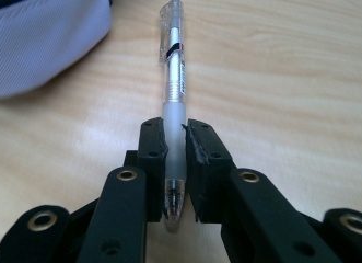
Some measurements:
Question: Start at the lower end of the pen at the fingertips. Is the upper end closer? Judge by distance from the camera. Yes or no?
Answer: No

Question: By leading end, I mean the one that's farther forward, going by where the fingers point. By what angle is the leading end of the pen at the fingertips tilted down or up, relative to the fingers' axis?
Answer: 47 degrees up

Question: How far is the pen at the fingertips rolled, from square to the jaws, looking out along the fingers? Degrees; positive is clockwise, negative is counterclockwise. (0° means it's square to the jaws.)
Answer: 0

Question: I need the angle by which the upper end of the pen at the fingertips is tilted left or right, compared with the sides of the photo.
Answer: 2 degrees left

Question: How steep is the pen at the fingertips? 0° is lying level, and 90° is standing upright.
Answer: 5 degrees

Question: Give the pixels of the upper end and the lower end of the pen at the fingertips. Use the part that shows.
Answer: column 170, row 0 and column 179, row 226

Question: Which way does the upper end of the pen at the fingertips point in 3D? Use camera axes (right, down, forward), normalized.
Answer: (-0.04, -0.91, 0.42)

